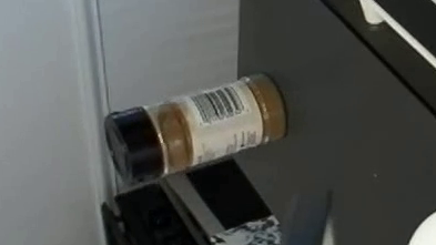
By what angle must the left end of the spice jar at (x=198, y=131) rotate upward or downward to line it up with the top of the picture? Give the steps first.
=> Ends: left (x=107, y=160); right (x=284, y=102)
Result: Turn it 18 degrees up.
